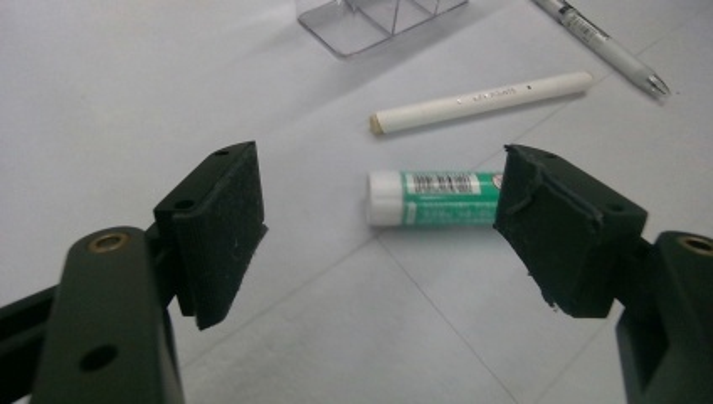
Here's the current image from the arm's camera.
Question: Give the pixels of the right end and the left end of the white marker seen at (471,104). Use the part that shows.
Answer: (592,78) and (370,125)

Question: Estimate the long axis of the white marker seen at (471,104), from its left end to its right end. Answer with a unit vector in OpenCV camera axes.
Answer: x=0.95, y=-0.24, z=0.18

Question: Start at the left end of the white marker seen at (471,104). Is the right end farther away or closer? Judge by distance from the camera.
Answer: farther away

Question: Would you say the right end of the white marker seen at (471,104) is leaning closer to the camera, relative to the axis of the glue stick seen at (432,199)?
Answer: no

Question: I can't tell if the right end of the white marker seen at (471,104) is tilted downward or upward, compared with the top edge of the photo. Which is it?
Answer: upward

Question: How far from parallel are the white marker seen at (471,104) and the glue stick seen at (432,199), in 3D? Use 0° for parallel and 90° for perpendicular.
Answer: 18 degrees

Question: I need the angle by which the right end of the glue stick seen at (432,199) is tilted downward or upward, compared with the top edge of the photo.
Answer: downward by 2 degrees

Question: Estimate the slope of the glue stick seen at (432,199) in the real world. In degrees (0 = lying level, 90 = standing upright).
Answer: 1 degree

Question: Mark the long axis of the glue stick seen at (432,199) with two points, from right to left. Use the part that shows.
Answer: (501,201) and (367,197)

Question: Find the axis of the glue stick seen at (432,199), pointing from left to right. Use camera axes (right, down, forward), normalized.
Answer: x=1.00, y=0.03, z=0.03

